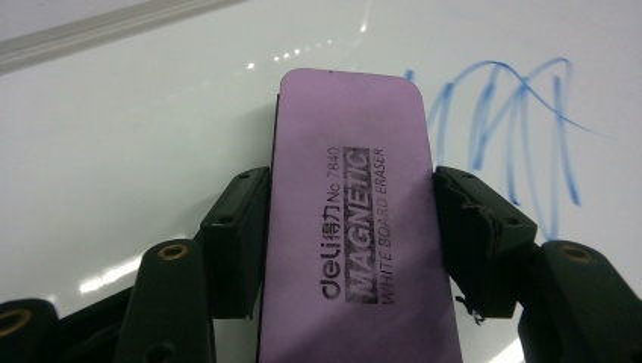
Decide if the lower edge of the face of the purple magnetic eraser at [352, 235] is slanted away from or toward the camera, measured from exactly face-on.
toward

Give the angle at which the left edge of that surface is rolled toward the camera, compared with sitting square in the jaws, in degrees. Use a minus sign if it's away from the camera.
6

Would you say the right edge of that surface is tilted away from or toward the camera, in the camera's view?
away

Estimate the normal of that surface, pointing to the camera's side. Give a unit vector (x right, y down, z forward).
[0.10, -0.41, -0.91]

